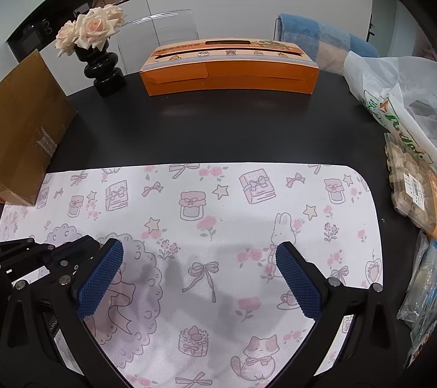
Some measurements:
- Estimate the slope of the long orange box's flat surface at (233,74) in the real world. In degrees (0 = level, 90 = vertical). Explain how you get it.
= Normal (right, down, forward): (-0.03, 0.91, -0.42)
Up: (-0.05, -0.43, -0.90)
Result: 90°
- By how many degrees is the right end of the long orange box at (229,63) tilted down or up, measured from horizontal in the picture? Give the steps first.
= Ends: right (318,75); left (139,71)
Result: Down by 1°
